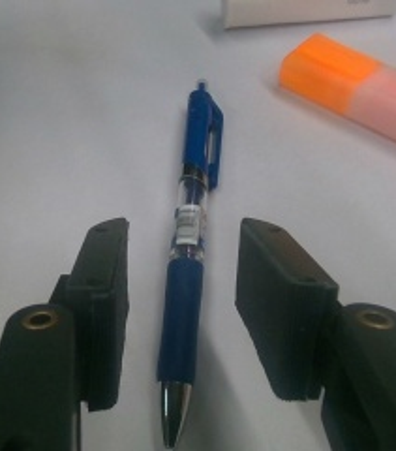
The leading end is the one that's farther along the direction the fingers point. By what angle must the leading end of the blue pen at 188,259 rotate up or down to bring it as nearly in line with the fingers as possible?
Turn it 39° down.

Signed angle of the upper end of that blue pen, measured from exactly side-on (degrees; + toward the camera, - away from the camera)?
-35

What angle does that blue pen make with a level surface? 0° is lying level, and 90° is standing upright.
0°.

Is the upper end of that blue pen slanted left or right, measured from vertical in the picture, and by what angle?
7° right.

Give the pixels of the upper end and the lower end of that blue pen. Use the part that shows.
208,82 and 165,447

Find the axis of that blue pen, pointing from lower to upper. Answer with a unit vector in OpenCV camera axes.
x=0.09, y=-0.83, z=0.56

